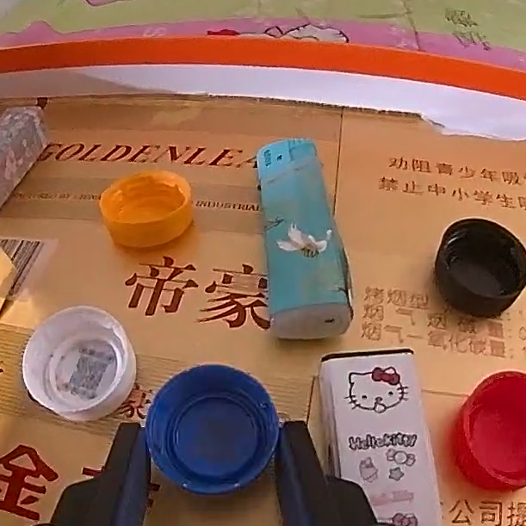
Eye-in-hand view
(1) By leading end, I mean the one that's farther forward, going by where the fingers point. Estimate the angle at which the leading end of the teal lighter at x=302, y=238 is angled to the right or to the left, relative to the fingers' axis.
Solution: 0 degrees.
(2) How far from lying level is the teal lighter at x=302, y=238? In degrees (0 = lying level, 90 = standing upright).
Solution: 4 degrees.
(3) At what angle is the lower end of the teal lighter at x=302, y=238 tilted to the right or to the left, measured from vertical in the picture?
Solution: 9 degrees right.
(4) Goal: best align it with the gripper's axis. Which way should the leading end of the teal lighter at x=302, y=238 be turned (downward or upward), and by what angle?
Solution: Turn it 35 degrees down.
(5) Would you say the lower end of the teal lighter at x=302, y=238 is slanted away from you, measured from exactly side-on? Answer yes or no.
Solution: No.
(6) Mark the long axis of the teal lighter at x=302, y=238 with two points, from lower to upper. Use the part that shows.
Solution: x=318, y=338 and x=284, y=139
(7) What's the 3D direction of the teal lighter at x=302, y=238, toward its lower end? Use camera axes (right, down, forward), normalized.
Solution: x=0.06, y=0.71, z=-0.70
